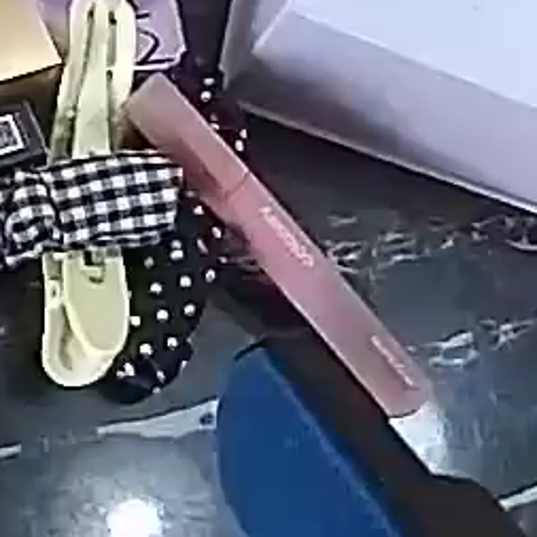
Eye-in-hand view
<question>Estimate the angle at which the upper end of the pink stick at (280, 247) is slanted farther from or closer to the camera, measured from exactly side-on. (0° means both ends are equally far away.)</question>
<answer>16° closer</answer>
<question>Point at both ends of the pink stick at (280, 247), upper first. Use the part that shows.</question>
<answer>(136, 86) and (419, 409)</answer>
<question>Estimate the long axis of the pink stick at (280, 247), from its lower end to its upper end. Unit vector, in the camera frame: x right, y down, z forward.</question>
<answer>(-0.65, -0.71, -0.27)</answer>
